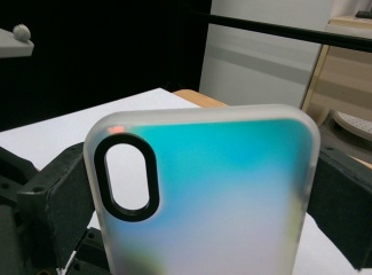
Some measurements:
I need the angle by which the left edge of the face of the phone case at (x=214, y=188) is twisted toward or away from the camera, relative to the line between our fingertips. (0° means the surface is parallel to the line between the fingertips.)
1 deg toward

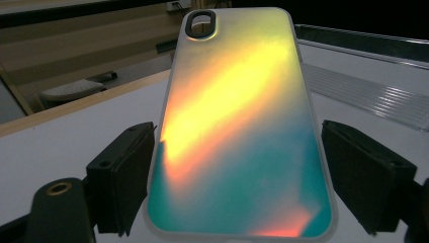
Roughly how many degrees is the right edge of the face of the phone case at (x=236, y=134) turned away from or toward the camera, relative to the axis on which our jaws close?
3 deg toward

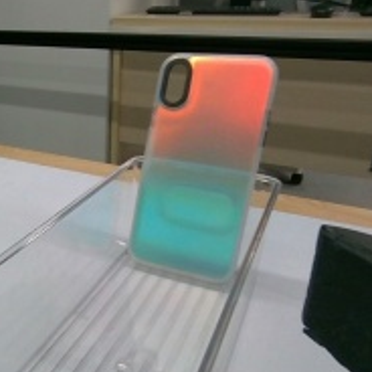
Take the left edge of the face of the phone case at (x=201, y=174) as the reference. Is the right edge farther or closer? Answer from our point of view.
closer

